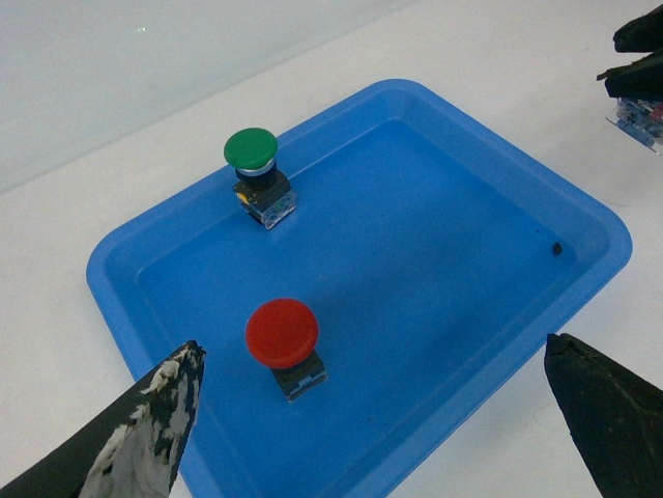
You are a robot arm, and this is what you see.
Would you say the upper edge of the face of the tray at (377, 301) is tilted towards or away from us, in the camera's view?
away

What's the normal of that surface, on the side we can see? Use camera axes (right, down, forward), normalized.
x=-0.07, y=-0.55, z=-0.83

